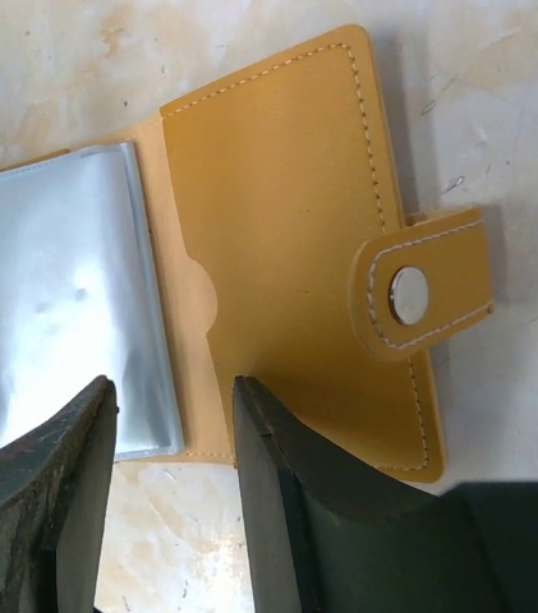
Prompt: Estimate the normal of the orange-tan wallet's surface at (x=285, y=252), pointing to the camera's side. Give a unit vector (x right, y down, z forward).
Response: (-0.52, 0.19, -0.83)

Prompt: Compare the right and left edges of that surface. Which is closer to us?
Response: right

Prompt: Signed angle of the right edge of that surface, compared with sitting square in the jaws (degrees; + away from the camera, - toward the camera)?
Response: -40

